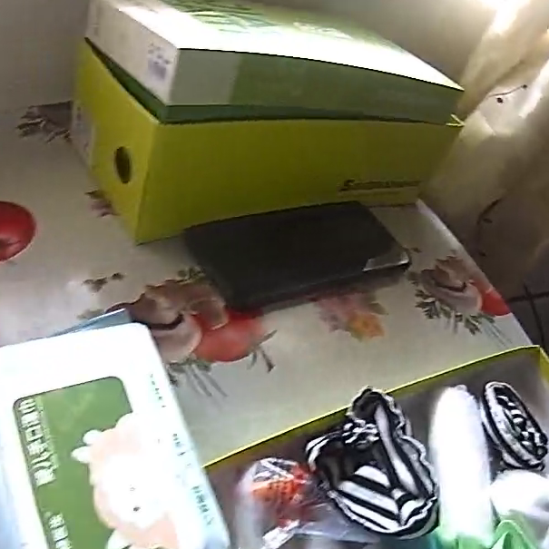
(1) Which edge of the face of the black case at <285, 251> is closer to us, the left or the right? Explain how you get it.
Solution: Normal (right, down, forward): [0.29, -0.67, -0.69]
Result: Left.
